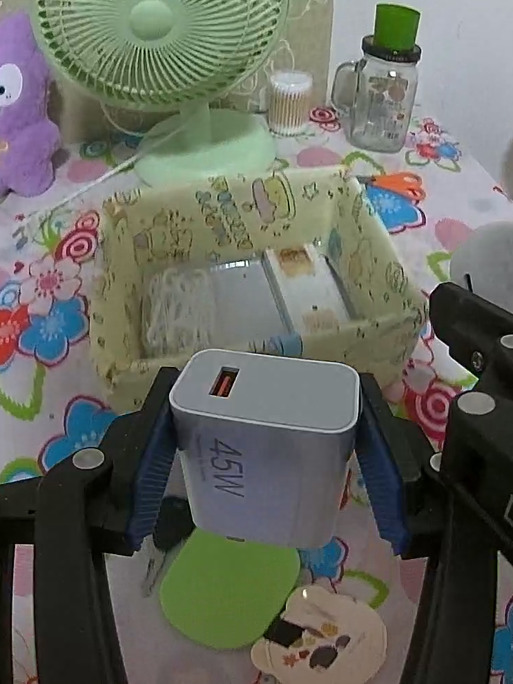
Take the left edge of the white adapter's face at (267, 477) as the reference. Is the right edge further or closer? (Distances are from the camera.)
closer

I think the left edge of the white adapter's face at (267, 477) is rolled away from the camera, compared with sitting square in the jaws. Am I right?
yes

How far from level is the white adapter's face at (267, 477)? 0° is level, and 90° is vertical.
64°

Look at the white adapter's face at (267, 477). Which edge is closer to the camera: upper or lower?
the upper edge

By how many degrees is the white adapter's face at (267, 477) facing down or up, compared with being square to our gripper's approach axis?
7° down

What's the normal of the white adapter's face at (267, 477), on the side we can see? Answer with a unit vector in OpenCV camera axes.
(-0.19, 0.52, -0.83)

